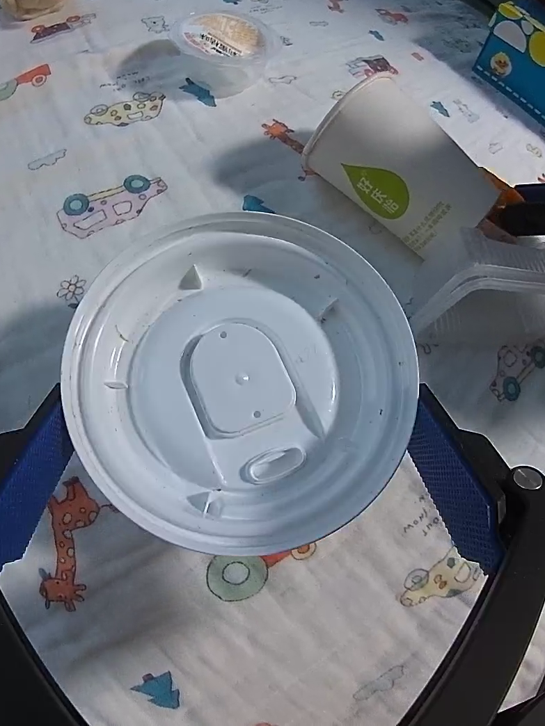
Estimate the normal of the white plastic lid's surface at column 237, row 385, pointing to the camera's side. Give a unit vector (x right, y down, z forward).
(0.14, -0.27, -0.95)
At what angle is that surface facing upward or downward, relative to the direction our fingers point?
43° upward.
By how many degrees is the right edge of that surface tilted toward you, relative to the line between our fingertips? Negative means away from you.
-4
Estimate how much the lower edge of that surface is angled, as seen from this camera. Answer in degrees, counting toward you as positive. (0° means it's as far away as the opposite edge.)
12
